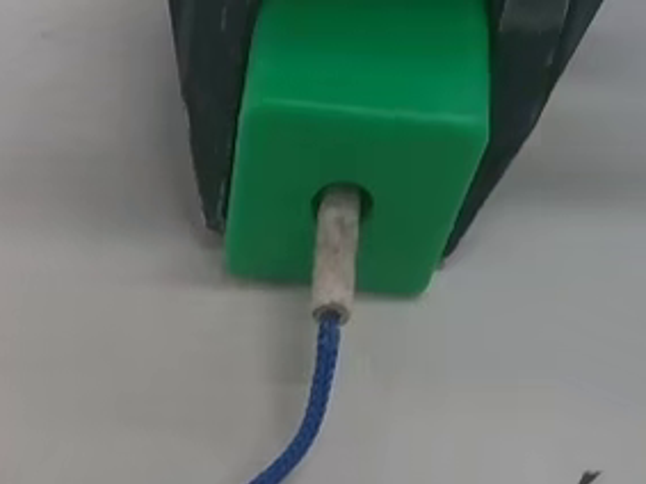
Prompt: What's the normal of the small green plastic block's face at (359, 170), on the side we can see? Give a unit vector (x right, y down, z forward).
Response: (-0.04, 0.69, -0.72)

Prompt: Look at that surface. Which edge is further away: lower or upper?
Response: The lower edge

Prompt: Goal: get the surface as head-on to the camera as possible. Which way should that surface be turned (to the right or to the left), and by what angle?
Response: Turn it 1° to the right

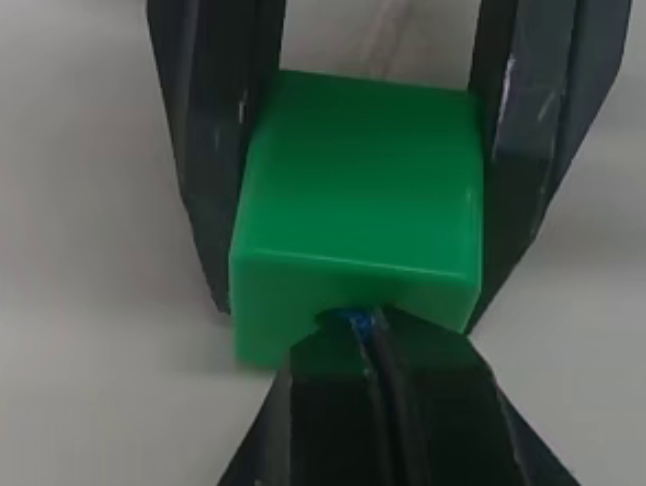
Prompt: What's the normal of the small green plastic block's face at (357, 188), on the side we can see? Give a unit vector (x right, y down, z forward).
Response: (0.04, -0.61, -0.79)

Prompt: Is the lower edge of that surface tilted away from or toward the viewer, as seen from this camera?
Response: Toward the viewer

